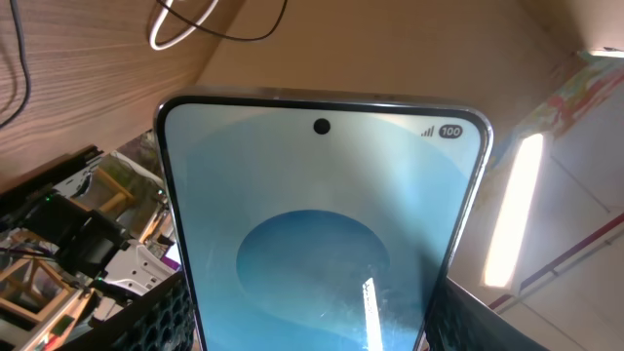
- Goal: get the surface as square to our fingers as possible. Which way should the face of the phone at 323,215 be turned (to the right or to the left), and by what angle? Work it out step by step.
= Normal (right, down, forward): x=-0.02, y=0.43, z=-0.90
Fingers: x=0.00, y=-0.44, z=0.90
Result: turn it right by 1 deg
